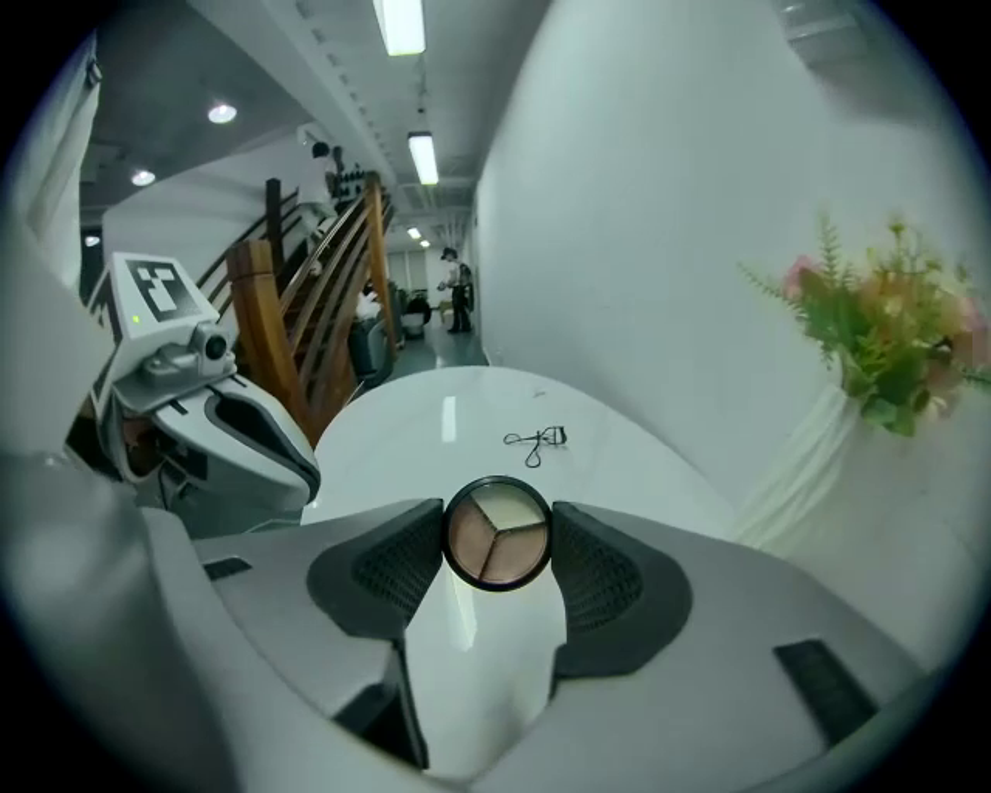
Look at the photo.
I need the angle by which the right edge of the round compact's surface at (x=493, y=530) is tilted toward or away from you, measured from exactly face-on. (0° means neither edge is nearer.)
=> Away by 2 degrees
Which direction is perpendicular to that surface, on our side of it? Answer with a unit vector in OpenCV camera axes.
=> [0.05, -0.63, -0.78]
